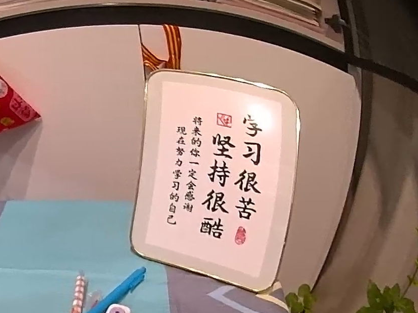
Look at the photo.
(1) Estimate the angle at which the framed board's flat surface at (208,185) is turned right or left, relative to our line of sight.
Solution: Left by 2 degrees
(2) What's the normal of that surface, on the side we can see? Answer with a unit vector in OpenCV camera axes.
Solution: [-0.03, -0.15, -0.99]
